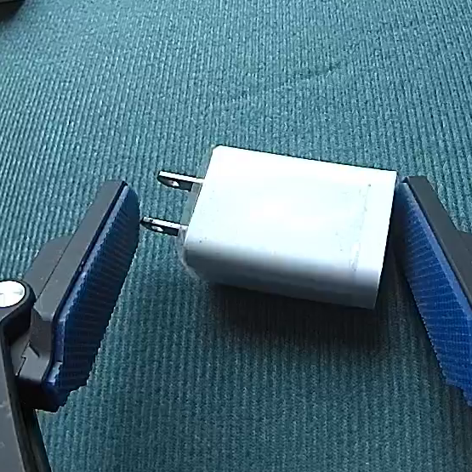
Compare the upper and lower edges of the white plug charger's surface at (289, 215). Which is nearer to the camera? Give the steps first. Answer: Normal (right, down, forward): x=-0.17, y=-0.30, z=-0.94
Result: Lower
